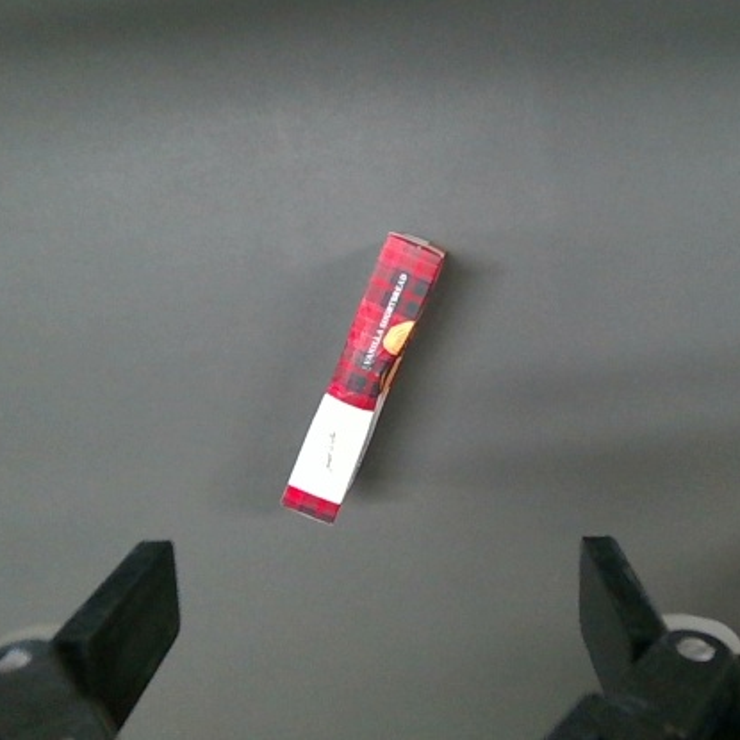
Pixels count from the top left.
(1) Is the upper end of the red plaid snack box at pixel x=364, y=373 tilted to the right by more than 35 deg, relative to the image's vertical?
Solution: No.
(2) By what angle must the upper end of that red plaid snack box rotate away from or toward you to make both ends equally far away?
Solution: Turn it 14 deg away from me.
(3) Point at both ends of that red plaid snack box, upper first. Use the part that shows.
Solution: x=418, y=238 and x=307, y=514
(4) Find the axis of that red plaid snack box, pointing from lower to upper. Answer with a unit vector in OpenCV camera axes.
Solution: [0.36, -0.91, -0.22]
